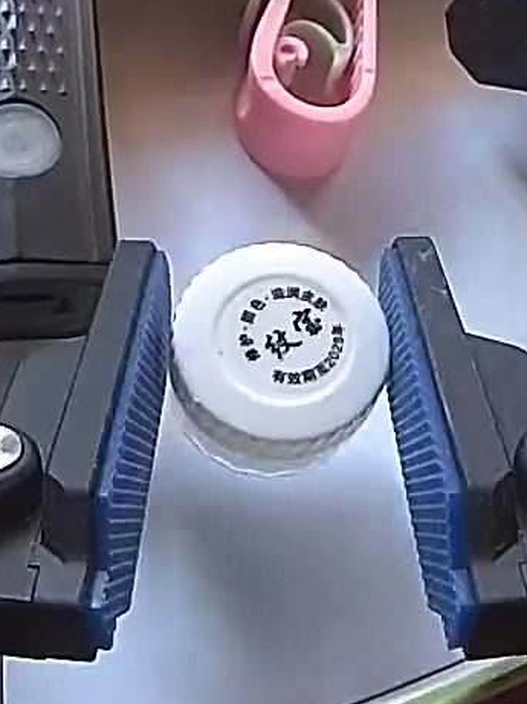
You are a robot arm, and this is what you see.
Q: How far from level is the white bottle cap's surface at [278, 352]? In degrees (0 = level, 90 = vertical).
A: 7°
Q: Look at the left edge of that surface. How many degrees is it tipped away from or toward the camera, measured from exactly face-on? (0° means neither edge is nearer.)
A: toward the camera by 5°
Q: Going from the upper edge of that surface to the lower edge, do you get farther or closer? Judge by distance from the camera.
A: closer
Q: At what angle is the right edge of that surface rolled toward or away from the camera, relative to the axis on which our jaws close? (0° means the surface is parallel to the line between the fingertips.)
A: away from the camera by 3°
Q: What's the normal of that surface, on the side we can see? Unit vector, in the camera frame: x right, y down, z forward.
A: x=0.07, y=-0.31, z=-0.95
